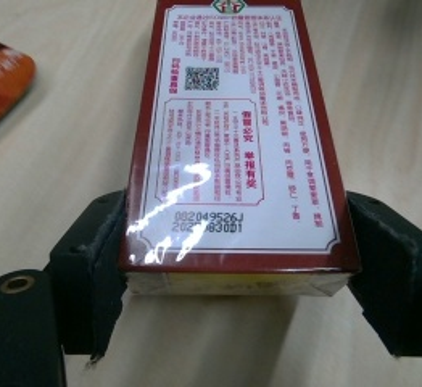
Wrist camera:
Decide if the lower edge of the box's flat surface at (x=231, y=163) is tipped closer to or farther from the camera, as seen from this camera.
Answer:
Closer to the camera
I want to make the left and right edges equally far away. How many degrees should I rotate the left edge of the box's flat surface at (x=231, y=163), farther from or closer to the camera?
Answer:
Turn it 5° farther from the camera
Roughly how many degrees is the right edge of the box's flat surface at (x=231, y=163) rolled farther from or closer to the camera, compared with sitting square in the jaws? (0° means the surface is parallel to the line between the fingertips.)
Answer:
0°
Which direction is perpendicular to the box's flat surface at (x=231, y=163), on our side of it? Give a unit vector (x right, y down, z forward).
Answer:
(0.03, -0.51, -0.86)
